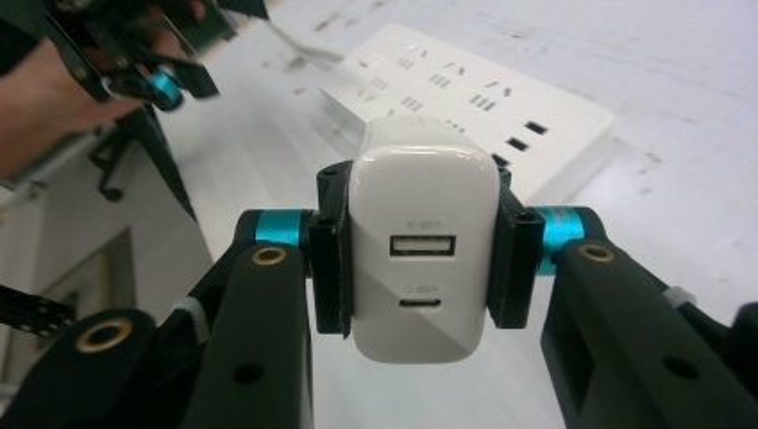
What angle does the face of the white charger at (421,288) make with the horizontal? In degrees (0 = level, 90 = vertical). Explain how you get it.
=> Normal (right, down, forward): (-0.02, 0.42, -0.91)
Up: (-0.39, -0.53, -0.75)
Result: 62°
